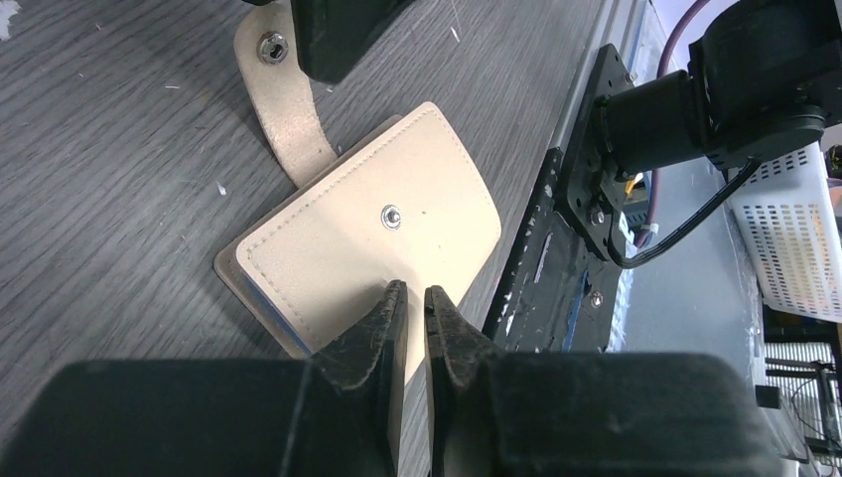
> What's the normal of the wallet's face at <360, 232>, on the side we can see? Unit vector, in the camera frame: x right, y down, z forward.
[0.66, -0.14, -0.74]
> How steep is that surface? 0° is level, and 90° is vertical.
3 deg
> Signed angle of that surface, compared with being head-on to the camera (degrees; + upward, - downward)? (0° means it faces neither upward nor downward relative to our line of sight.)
10
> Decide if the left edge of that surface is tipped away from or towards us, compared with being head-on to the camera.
towards
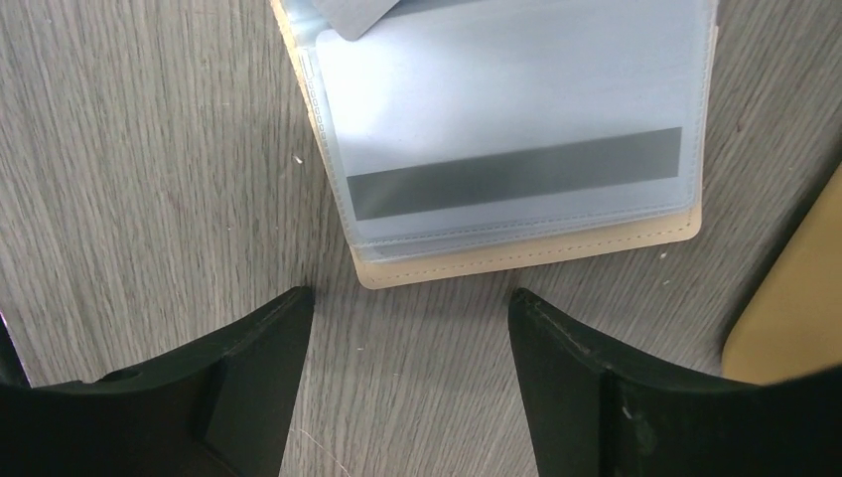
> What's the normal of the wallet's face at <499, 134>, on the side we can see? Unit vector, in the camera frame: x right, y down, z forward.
[-0.03, 0.48, -0.88]
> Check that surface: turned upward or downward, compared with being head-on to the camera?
down
